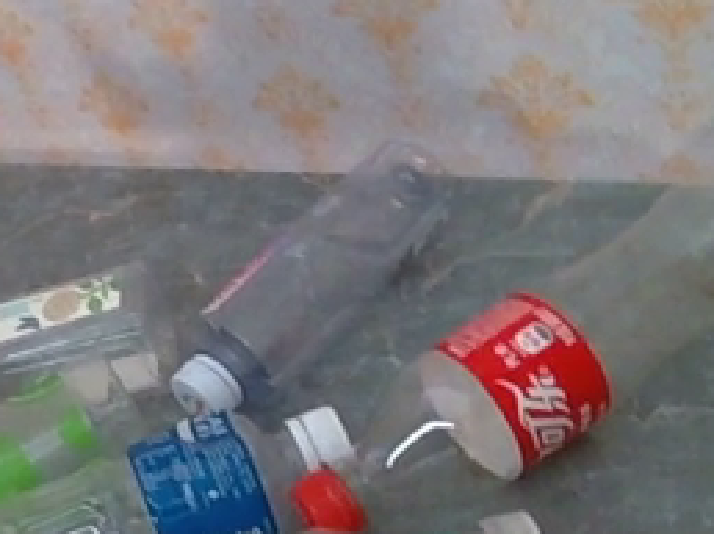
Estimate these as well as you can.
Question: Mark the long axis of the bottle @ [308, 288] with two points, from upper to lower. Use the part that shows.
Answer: [432, 159] and [188, 412]

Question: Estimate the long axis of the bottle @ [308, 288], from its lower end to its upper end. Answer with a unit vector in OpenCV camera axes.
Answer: [0.55, -0.60, 0.58]

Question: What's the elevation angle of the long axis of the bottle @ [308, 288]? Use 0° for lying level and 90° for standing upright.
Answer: 2 deg

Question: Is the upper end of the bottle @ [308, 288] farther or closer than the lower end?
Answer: farther

